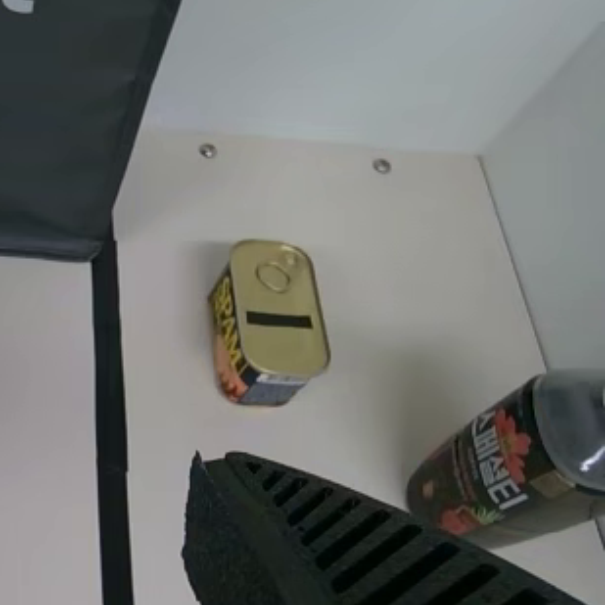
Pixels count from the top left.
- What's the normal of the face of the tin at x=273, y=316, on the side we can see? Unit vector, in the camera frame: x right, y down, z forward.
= (0.38, -0.58, -0.72)
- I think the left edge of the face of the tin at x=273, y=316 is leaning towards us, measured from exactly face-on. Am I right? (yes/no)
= yes
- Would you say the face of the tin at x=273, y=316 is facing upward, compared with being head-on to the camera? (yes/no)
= yes
